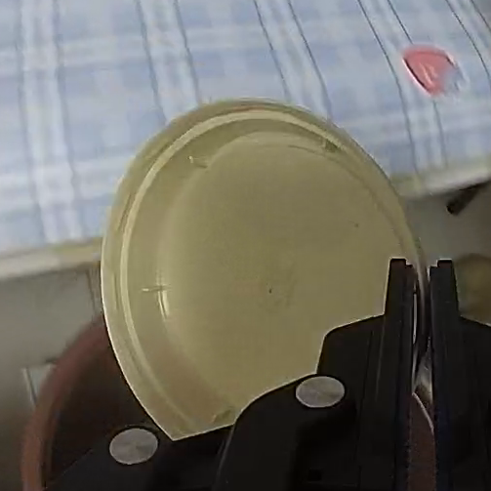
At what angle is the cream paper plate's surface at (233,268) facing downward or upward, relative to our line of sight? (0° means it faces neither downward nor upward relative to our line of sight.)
downward by 7°
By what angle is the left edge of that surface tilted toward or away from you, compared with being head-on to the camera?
away from me by 16°
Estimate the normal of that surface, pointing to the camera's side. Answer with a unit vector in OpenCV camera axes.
[-0.25, 0.07, -0.96]
